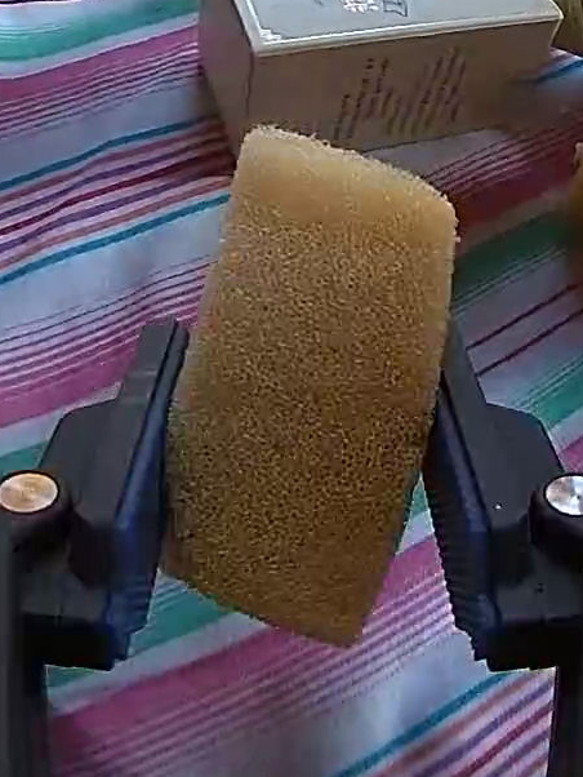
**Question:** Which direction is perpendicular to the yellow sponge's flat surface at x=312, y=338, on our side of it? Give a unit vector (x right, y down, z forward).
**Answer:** [-0.12, -0.09, -0.99]

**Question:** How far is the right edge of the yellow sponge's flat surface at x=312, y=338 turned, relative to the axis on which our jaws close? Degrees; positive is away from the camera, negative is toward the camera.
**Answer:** -8

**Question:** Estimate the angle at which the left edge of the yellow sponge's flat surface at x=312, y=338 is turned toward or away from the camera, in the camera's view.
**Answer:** 6 degrees away.

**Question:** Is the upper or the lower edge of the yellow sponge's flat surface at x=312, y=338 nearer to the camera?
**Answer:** Lower.

